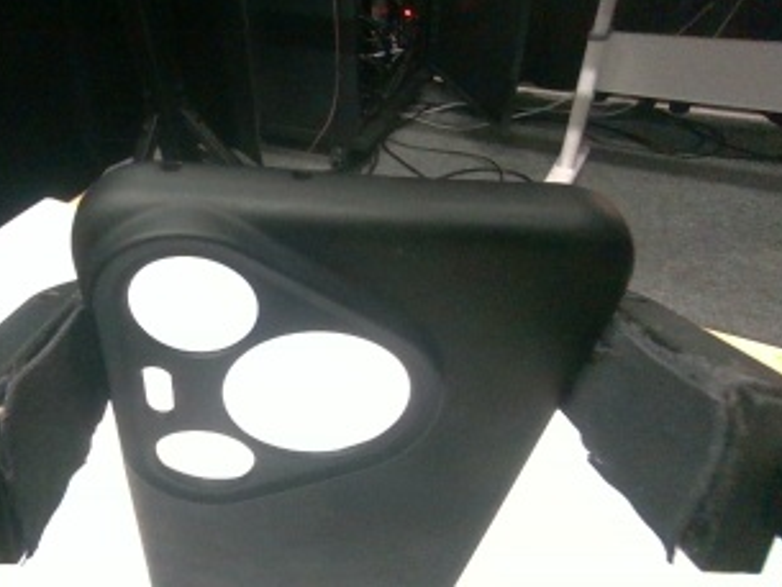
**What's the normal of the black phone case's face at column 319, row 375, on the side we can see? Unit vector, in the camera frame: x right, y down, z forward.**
x=0.17, y=0.53, z=-0.83

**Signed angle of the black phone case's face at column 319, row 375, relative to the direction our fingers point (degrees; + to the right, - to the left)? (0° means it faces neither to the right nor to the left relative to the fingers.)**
0

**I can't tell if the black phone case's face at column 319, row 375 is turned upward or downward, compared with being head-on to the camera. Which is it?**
down

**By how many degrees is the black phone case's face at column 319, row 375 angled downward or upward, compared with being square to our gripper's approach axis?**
down by 13 degrees

